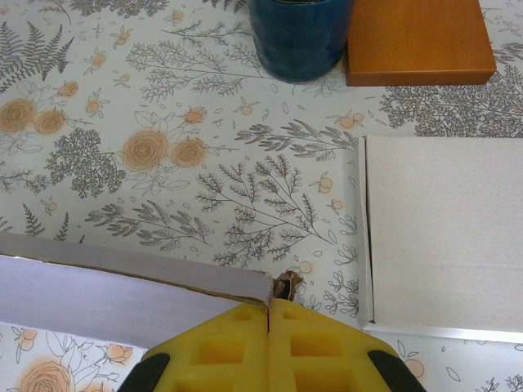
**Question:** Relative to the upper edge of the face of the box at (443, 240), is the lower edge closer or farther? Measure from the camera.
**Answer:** Closer

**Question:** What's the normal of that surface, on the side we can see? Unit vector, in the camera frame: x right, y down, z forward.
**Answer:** x=-0.11, y=-0.34, z=-0.93

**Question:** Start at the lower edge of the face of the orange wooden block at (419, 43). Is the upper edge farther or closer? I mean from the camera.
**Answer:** Farther

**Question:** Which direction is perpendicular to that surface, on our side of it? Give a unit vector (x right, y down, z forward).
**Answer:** x=-0.10, y=-0.33, z=-0.94

